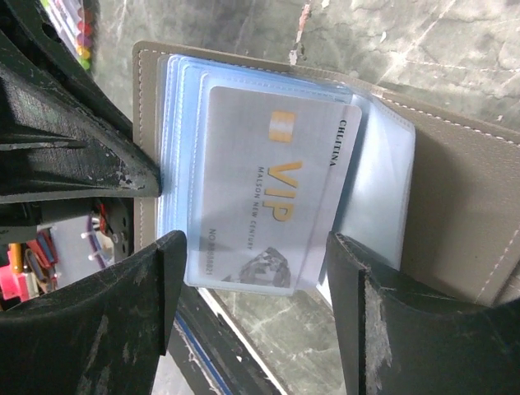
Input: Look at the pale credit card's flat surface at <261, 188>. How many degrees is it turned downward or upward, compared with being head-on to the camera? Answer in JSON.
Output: {"direction": "down", "degrees": 27}
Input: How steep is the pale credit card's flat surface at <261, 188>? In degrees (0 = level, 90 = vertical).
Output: 45°
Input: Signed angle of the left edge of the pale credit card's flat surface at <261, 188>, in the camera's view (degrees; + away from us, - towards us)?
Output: 5
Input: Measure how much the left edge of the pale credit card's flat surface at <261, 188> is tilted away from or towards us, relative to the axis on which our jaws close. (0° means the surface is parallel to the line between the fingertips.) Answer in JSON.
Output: {"direction": "away", "degrees": 3}
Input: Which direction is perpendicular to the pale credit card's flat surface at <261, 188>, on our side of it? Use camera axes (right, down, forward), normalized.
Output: x=-0.09, y=0.47, z=-0.88
